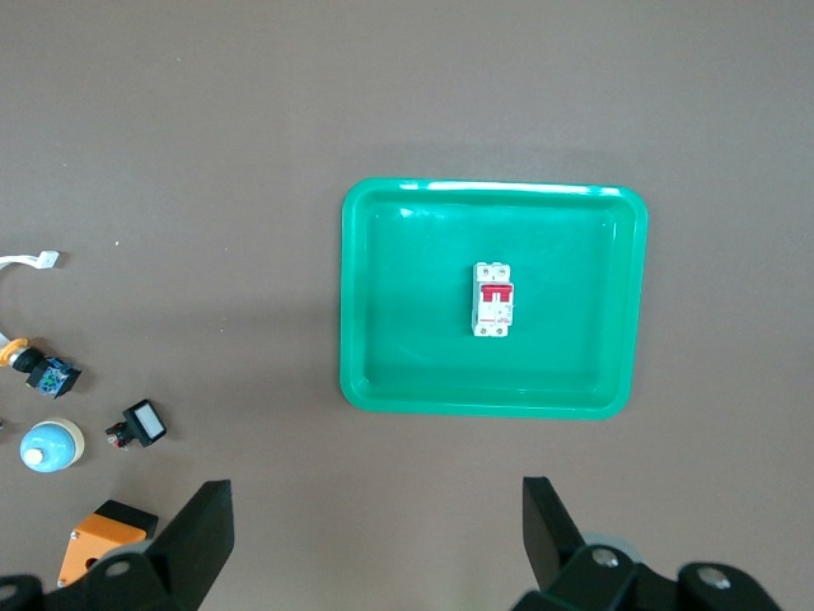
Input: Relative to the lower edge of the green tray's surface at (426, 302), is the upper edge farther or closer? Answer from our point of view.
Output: closer
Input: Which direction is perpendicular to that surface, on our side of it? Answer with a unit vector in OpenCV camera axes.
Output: (-0.04, 0.15, -0.99)
